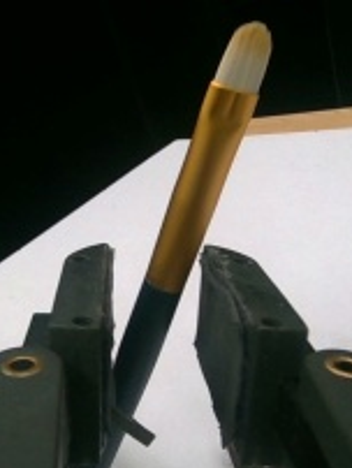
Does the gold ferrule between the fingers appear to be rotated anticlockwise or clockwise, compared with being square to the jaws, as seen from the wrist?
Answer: Clockwise.
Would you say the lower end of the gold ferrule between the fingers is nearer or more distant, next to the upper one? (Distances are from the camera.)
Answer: More distant.
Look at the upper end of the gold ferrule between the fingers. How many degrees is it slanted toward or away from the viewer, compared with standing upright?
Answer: 0°.
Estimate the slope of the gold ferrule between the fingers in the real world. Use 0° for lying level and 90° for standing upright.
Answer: 51°.
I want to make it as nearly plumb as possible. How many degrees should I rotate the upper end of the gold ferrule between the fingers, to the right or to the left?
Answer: Turn it left by 39°.
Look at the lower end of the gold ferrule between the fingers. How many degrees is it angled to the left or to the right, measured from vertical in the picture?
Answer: Left by 21°.
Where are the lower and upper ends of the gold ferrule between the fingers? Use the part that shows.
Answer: (160, 289) and (236, 88)
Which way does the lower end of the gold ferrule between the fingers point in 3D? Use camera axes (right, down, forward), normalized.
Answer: x=-0.32, y=0.87, z=0.37
